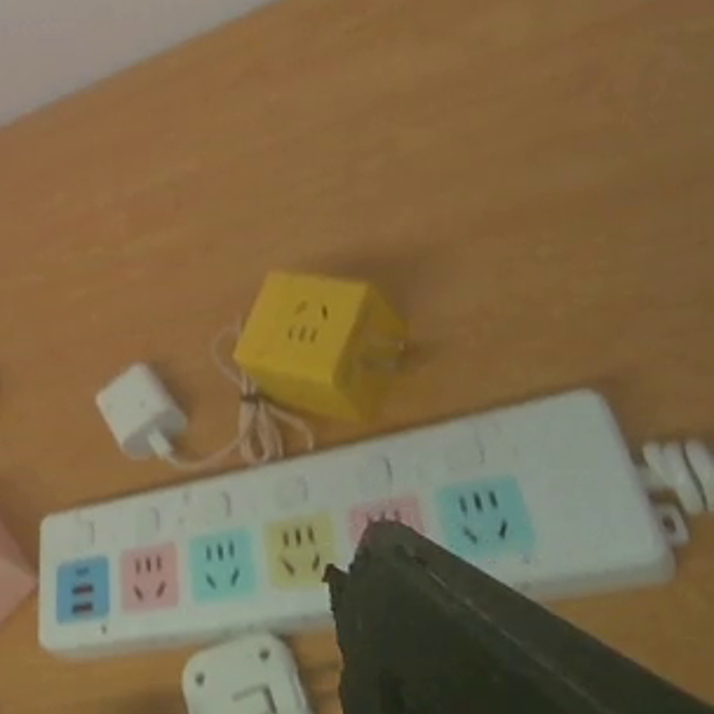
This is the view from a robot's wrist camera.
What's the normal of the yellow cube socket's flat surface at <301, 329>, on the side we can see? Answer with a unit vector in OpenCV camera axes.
x=-0.33, y=-0.45, z=-0.83
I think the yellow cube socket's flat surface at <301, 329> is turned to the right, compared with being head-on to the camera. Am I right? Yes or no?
No
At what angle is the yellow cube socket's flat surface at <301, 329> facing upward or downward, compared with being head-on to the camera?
30° up
